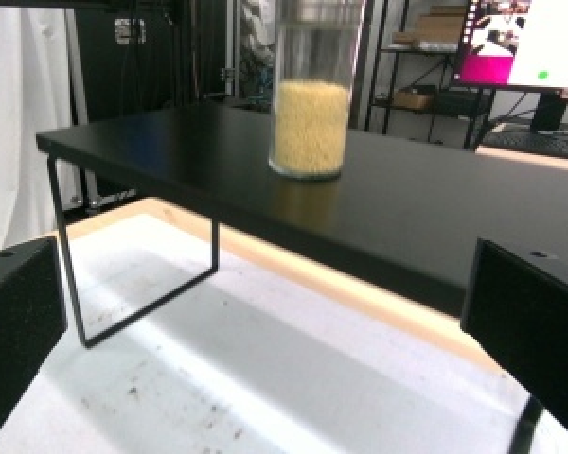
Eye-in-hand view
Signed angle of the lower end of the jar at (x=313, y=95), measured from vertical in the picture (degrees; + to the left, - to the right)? 7
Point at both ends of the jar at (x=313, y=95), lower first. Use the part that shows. (x=303, y=179) and (x=324, y=0)
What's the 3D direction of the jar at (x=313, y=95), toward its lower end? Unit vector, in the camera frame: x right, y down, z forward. (-0.09, 0.90, 0.43)
